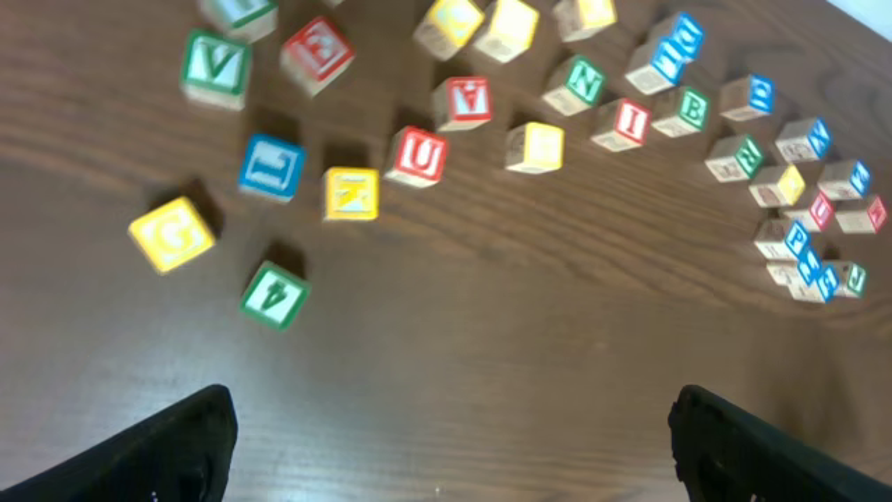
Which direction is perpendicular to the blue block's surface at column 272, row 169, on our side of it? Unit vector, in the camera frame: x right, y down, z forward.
[0.39, 0.02, -0.92]

